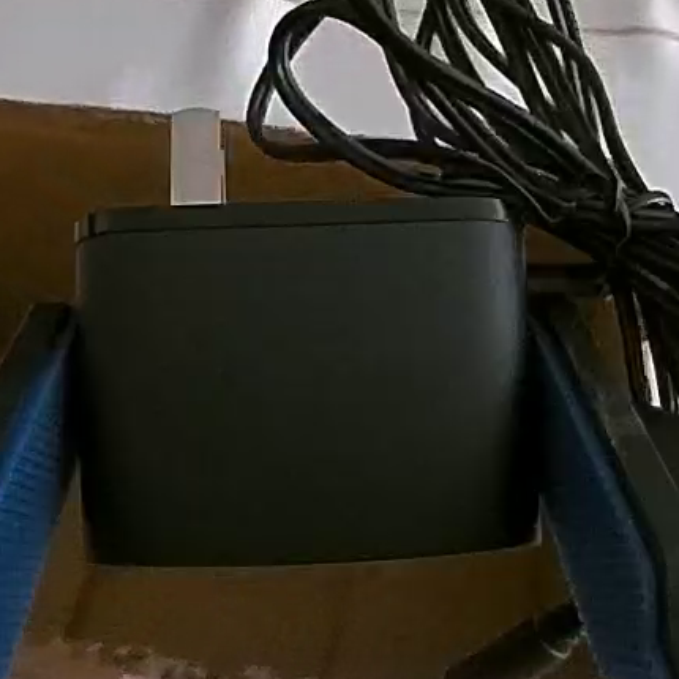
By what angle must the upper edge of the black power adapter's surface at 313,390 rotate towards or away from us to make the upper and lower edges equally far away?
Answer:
Turn it away from us by 3°.
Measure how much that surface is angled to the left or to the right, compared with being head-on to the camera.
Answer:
Right by 1°.
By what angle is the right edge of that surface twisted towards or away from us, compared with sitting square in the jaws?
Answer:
0°.
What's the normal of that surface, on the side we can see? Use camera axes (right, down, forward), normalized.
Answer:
x=0.05, y=0.01, z=-1.00
